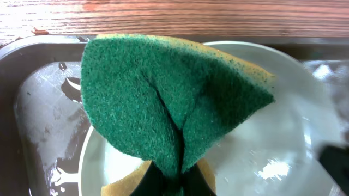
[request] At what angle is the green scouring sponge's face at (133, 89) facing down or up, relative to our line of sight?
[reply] down by 7°
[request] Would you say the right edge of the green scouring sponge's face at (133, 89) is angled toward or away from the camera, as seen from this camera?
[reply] toward the camera
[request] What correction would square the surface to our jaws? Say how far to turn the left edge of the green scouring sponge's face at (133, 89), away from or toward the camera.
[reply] turn it toward the camera by 7°
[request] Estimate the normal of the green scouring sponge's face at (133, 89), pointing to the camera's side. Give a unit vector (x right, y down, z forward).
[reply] x=-0.13, y=0.16, z=-0.98
